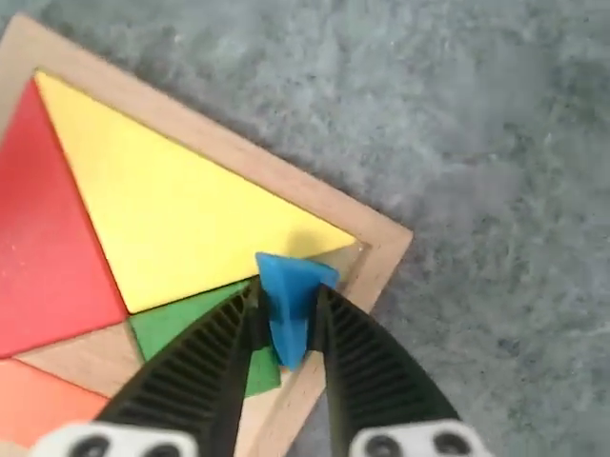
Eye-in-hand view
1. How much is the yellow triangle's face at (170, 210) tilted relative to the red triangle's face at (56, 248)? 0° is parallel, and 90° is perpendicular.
3 degrees
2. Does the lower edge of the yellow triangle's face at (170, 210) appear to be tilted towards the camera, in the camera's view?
nope
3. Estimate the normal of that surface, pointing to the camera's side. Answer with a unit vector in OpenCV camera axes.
[0.05, 0.20, -0.98]
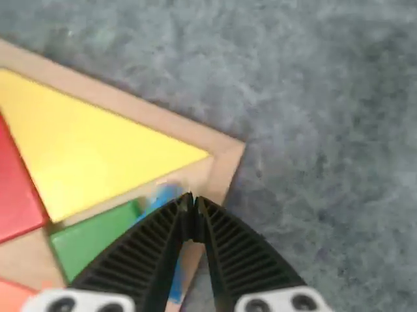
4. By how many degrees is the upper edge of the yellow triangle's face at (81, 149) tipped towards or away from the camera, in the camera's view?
towards the camera by 1 degree
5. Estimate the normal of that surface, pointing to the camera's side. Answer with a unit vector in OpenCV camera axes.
[0.07, 0.03, -1.00]
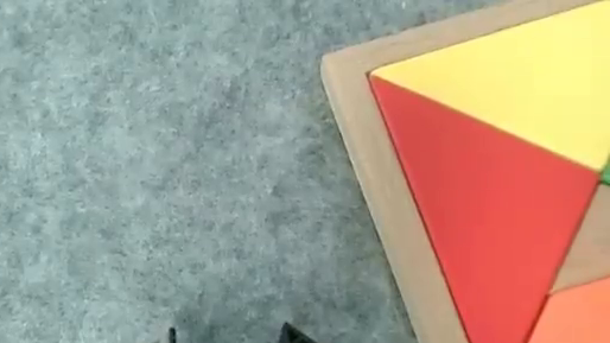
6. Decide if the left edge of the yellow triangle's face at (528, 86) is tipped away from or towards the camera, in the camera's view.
towards the camera
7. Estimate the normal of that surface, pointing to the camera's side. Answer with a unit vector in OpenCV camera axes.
[0.12, -0.32, -0.94]
